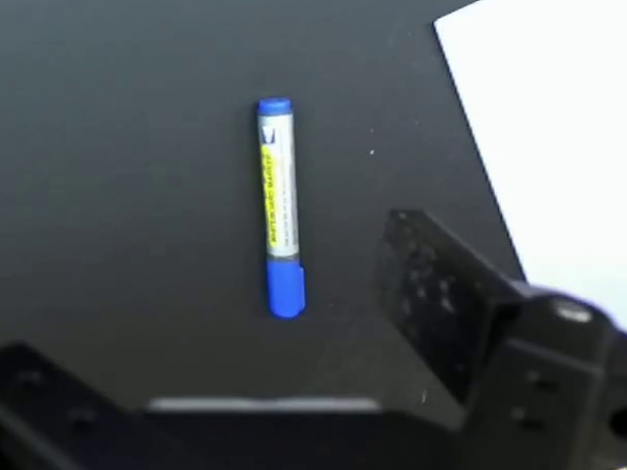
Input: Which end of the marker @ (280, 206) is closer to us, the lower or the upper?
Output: Upper.
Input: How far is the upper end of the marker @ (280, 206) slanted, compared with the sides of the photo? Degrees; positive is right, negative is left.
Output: -3
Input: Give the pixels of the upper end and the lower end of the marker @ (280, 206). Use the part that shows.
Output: (274, 98) and (286, 317)
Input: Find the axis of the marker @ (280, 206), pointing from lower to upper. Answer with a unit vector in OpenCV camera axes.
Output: [-0.02, -0.91, -0.40]
